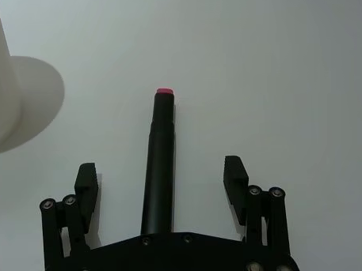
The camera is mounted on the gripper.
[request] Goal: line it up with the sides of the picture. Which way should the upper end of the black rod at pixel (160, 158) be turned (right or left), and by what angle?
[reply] Turn it left by 3 degrees
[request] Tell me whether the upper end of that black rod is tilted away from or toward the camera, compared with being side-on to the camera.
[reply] Away from the camera
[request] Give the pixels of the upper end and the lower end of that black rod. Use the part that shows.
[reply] (165, 88) and (156, 235)
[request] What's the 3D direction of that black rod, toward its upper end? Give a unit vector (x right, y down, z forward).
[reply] (0.01, -0.81, 0.58)
